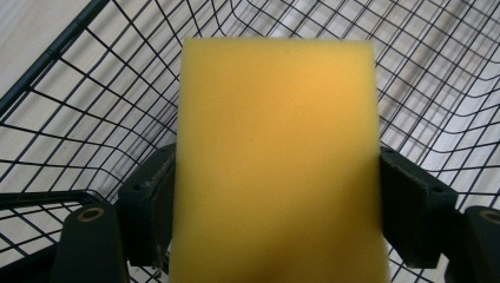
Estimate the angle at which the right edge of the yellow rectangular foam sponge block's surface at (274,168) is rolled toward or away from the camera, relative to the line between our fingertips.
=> away by 1°
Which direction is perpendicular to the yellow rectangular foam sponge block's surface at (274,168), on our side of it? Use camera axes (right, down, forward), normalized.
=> [0.02, -0.08, -1.00]
